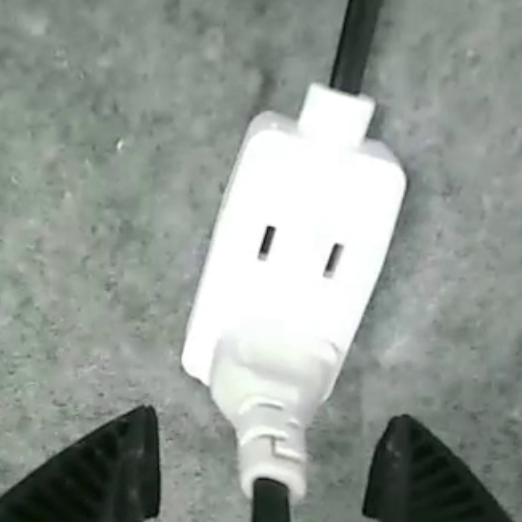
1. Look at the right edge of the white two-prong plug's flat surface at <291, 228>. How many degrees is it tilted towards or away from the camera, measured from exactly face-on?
4° away
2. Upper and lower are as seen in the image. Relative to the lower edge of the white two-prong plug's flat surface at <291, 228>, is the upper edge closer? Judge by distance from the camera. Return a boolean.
true
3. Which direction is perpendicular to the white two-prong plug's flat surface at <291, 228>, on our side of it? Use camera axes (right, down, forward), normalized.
[0.04, 0.34, -0.94]
